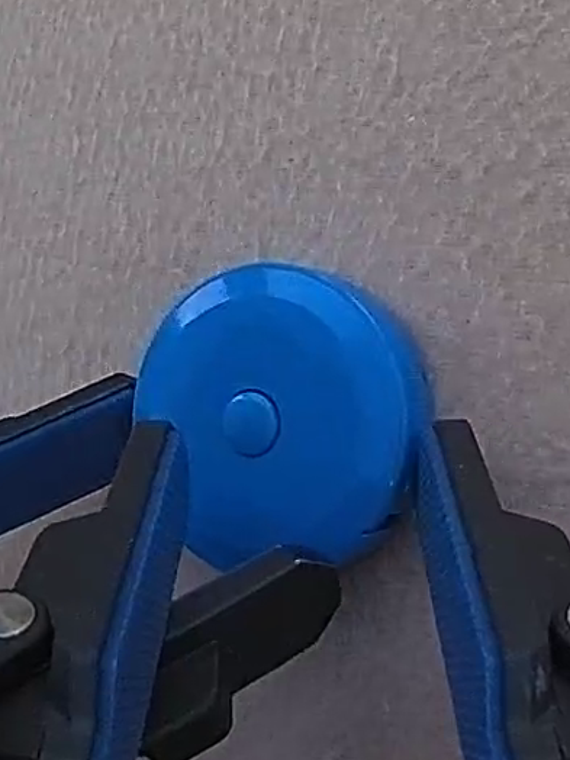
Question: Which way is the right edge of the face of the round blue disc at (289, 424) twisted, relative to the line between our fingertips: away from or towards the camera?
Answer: towards

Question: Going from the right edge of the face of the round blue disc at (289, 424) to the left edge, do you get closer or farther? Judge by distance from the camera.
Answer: farther

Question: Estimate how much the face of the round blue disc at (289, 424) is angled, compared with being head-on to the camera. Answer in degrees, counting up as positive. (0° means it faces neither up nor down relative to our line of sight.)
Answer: -10

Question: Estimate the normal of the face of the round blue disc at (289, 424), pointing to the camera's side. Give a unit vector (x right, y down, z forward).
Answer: [-0.49, 0.10, -0.86]

